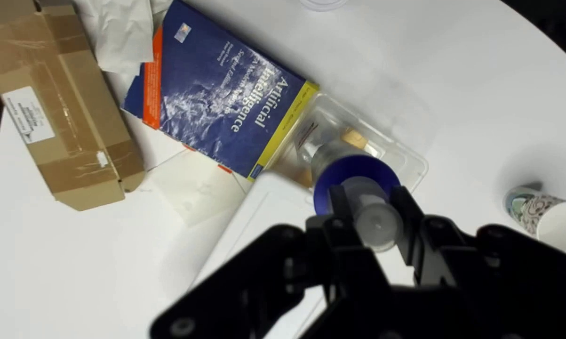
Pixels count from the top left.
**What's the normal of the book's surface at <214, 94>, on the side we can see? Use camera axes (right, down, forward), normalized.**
x=-0.03, y=0.28, z=-0.96

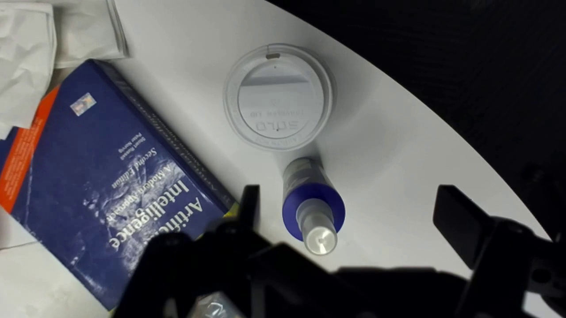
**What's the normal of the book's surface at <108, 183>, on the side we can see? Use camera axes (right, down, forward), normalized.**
x=-0.04, y=0.14, z=-0.99

